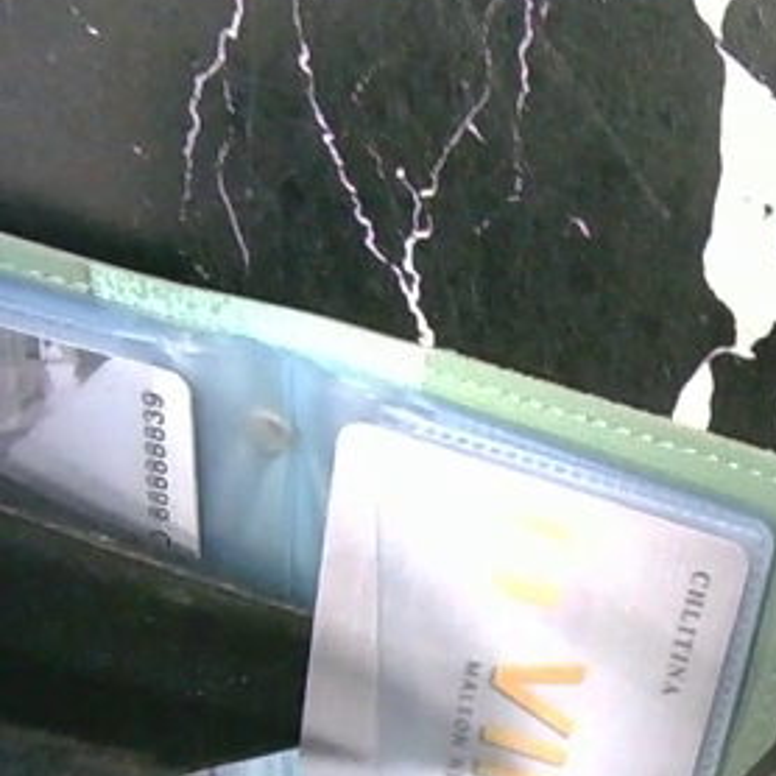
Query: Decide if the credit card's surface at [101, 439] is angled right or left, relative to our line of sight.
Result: Left
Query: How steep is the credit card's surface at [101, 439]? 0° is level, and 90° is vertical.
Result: 5 deg
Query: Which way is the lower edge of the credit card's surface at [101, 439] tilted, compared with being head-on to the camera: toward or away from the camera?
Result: Away from the camera
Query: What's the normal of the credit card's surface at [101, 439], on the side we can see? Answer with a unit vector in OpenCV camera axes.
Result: [-0.49, 0.16, -0.86]
